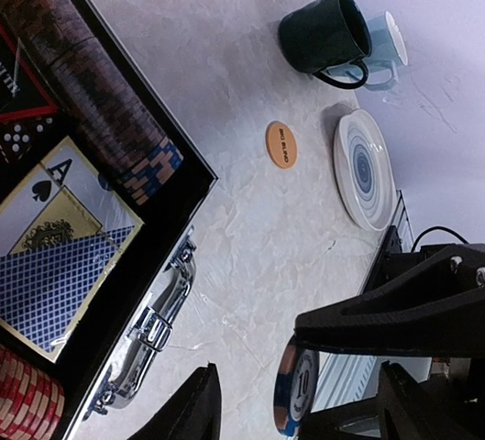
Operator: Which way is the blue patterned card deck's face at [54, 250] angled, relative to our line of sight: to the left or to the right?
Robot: Right.
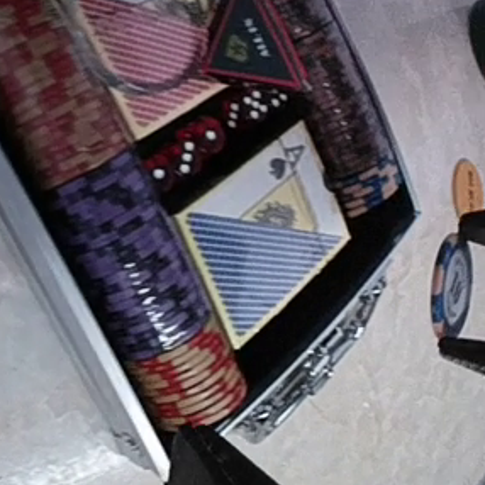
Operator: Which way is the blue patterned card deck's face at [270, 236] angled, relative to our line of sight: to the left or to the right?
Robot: Right.
